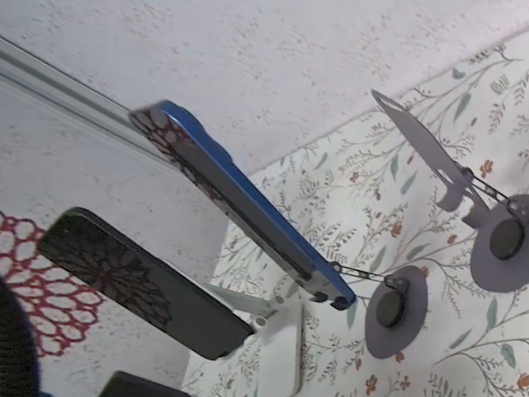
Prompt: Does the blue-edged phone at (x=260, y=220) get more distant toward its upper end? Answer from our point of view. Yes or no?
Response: No

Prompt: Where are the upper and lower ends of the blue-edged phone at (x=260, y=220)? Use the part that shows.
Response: (x=144, y=103) and (x=348, y=308)

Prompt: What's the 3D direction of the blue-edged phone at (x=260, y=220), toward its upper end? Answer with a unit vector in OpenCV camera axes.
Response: x=-0.64, y=-0.75, z=-0.16

